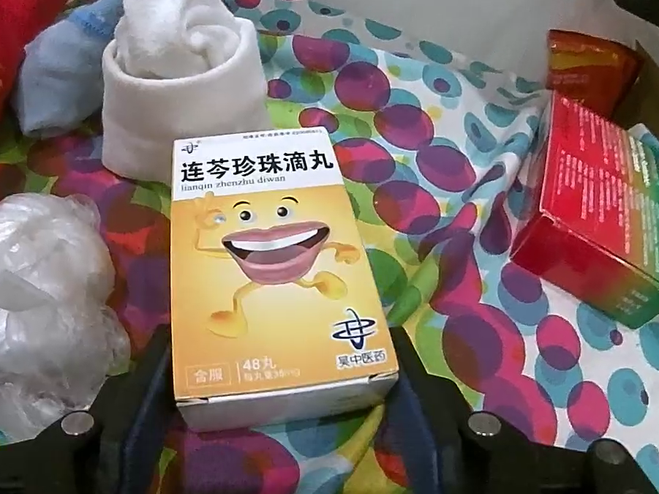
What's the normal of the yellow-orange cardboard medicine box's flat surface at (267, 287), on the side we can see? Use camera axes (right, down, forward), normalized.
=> x=0.13, y=-0.55, z=-0.83
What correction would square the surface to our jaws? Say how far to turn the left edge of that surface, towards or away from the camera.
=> turn it 2 deg away from the camera
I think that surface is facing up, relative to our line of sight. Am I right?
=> yes
